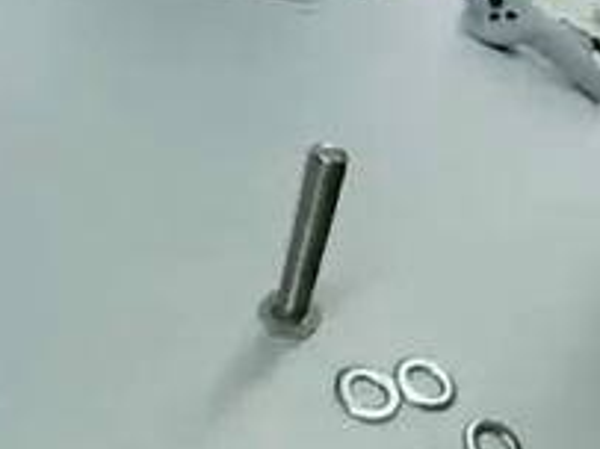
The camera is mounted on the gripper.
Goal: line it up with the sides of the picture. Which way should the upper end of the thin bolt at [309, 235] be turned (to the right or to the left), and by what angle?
turn it 14 degrees to the left

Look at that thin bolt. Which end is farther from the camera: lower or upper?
the lower end

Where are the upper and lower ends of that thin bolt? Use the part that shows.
[330, 144] and [285, 327]

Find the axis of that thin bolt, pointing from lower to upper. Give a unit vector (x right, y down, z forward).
(0.19, -0.78, -0.59)

